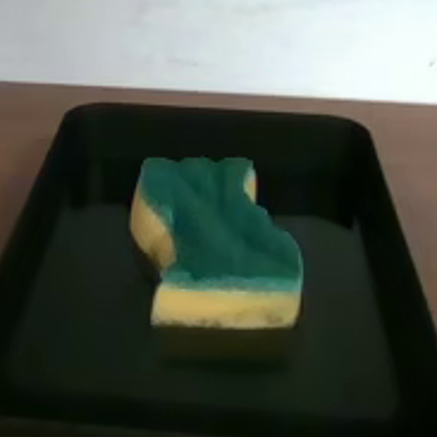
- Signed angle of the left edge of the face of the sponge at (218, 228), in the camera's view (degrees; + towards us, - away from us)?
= 3
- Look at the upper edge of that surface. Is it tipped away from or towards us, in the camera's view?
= Away from us
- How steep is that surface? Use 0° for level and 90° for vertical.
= 3 degrees
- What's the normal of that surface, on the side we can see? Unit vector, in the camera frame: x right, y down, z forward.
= [0.03, -0.81, -0.58]
